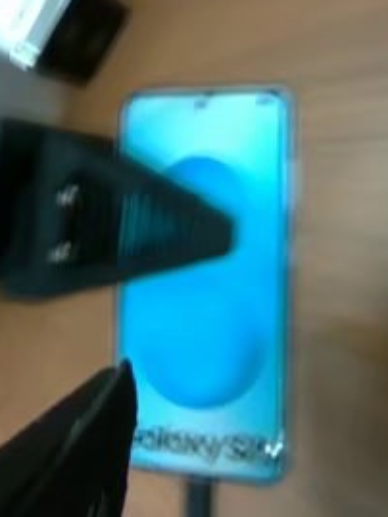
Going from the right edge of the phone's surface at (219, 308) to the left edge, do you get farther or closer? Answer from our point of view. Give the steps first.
Normal (right, down, forward): (-0.43, 0.04, -0.90)
Result: farther
